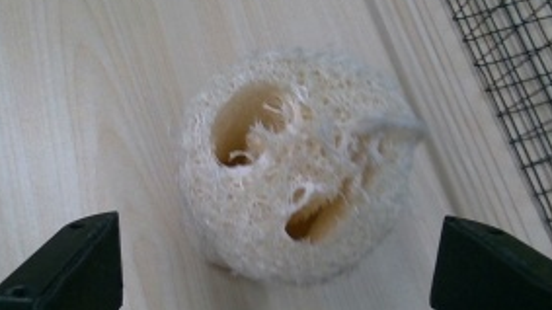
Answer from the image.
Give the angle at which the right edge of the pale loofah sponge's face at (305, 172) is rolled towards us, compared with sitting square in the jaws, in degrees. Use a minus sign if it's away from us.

7

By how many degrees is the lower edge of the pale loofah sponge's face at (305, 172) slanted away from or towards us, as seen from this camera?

8° towards us

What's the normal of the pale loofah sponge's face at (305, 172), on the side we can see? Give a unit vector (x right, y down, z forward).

(-0.02, -0.19, -0.98)

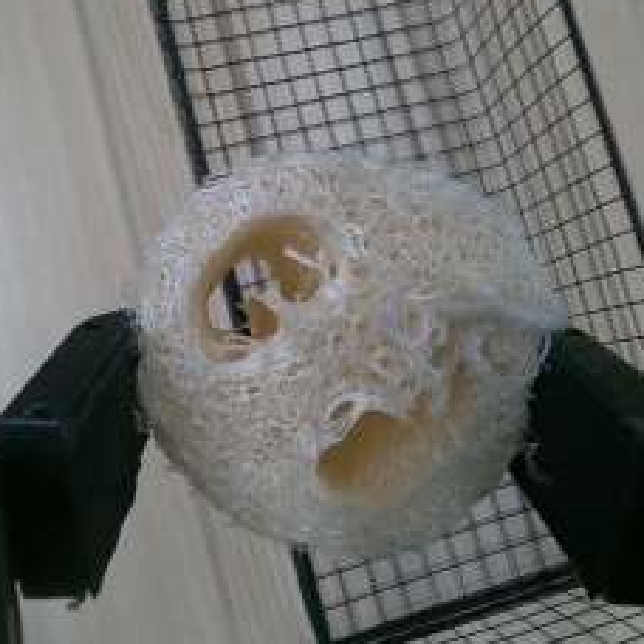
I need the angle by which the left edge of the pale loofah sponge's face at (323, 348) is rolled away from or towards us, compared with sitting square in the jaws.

6° away from us

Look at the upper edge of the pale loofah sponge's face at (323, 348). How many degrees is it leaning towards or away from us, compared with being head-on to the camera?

9° towards us

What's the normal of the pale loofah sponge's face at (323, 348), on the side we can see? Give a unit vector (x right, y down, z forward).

(0.00, 0.12, -0.99)

